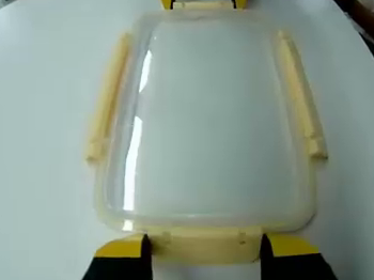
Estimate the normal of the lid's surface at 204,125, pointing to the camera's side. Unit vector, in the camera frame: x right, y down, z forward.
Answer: x=-0.07, y=-0.42, z=-0.90
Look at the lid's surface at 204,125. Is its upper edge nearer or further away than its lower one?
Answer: Further away
